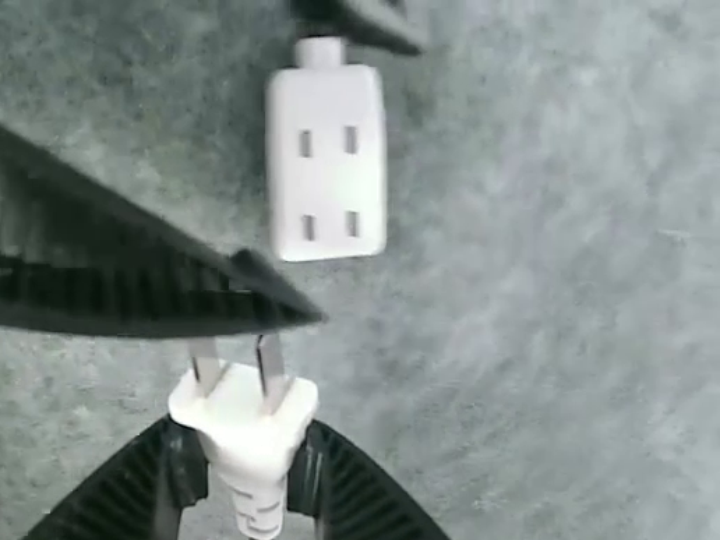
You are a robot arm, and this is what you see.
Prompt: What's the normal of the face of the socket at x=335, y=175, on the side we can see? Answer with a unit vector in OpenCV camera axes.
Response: (0.16, 0.25, -0.96)

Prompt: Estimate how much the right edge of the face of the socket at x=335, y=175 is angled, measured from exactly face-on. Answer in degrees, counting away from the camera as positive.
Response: 7

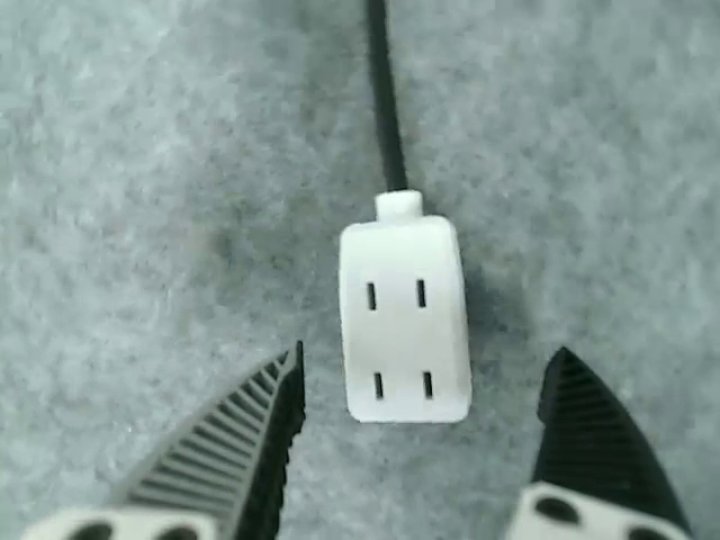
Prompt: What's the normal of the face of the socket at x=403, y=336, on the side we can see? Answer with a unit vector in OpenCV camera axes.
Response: (-0.28, 0.07, -0.96)

